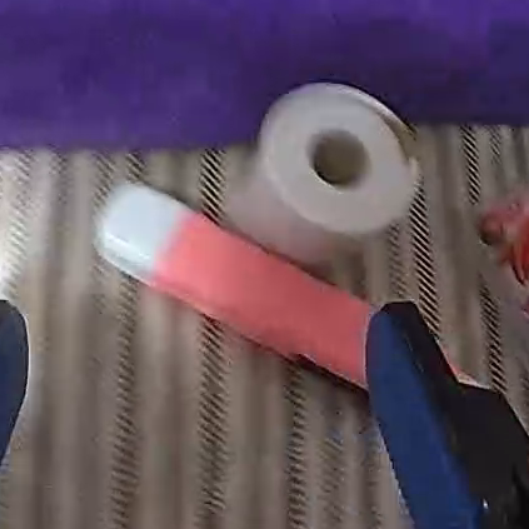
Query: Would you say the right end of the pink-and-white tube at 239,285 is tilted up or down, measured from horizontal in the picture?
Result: Down.
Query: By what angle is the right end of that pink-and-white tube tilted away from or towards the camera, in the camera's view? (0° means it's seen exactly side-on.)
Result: 2 degrees away.
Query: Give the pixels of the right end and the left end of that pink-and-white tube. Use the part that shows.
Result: 380,356 and 100,211
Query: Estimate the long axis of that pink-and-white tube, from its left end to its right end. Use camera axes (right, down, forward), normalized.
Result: x=0.89, y=0.46, z=0.04
